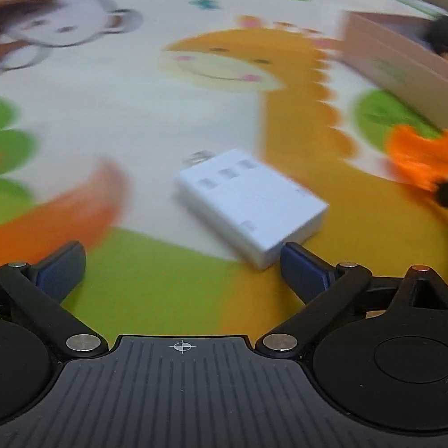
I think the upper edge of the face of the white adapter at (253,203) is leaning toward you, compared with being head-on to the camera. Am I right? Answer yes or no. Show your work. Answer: Normal (right, down, forward): x=0.03, y=-0.66, z=-0.75
Result: no
